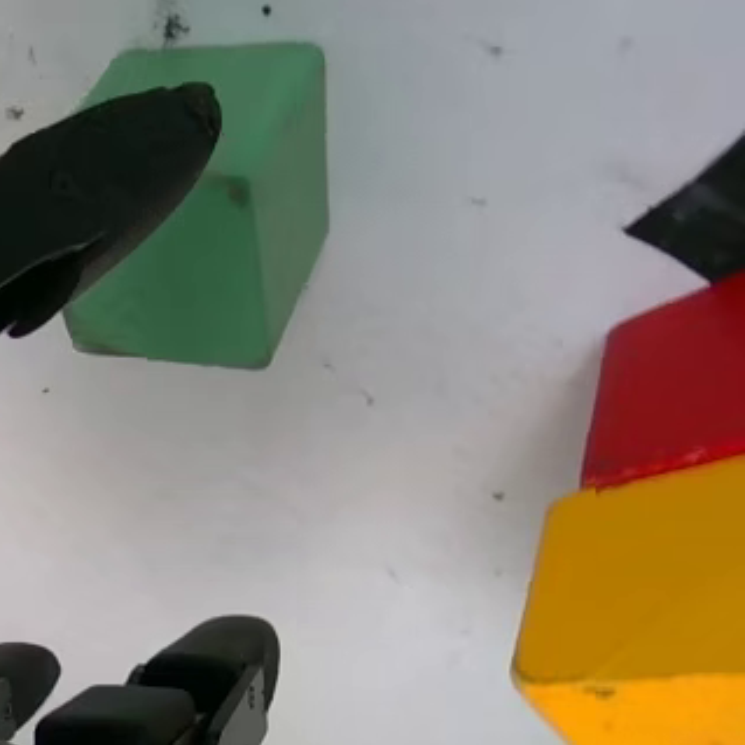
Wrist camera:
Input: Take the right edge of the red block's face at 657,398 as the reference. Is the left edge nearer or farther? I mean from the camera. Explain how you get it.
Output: Normal (right, down, forward): [-0.58, -0.68, -0.44]
Result: Farther.
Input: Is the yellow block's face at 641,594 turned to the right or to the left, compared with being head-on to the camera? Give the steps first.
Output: Normal (right, down, forward): [-0.55, -0.70, -0.45]
Result: To the left.
